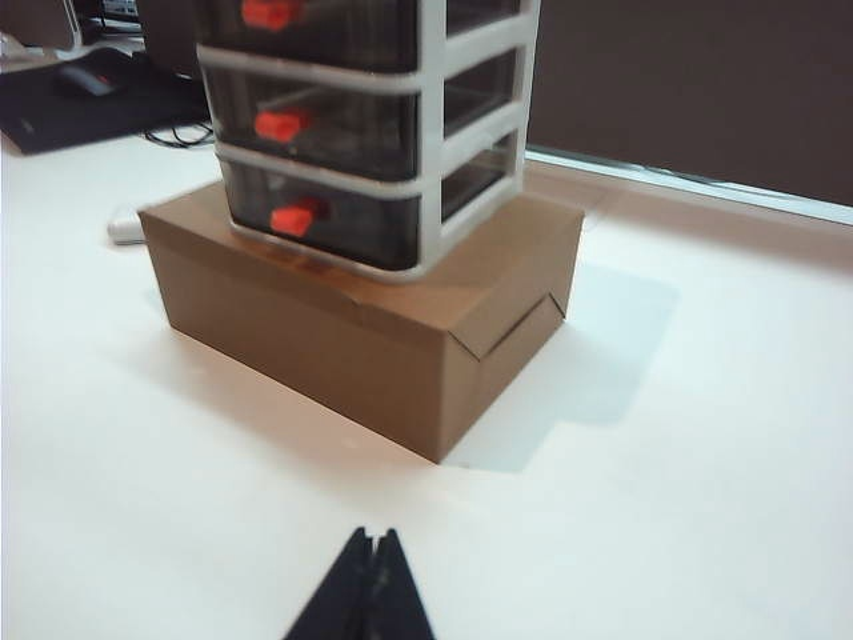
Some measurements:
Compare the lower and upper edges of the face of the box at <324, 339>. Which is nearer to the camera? the upper edge
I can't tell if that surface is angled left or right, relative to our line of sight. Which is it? left
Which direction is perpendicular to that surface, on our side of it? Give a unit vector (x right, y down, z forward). [-0.57, 0.45, -0.69]
